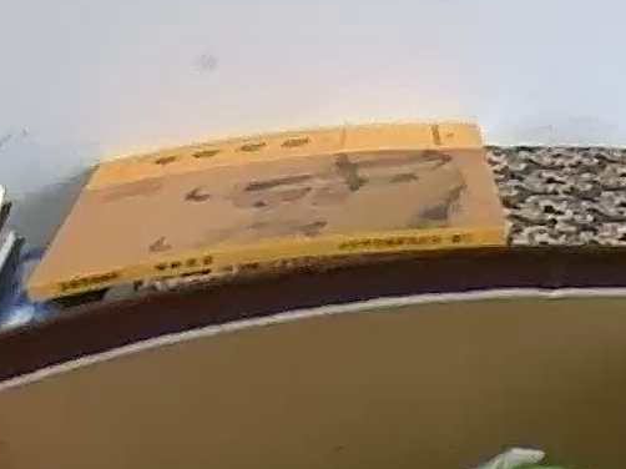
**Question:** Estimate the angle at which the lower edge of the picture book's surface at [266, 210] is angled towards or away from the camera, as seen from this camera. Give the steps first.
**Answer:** Normal (right, down, forward): x=-0.10, y=-0.89, z=-0.45
Result: Towards the camera by 65°

